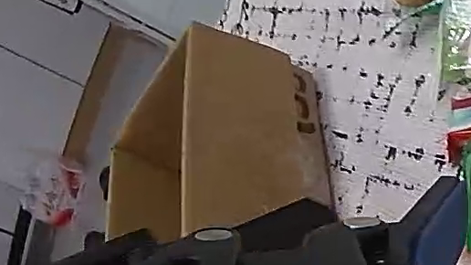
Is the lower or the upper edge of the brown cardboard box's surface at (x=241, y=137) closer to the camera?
lower
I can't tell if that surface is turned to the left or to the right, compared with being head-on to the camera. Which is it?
right
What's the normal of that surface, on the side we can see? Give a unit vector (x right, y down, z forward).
(0.42, -0.57, -0.71)
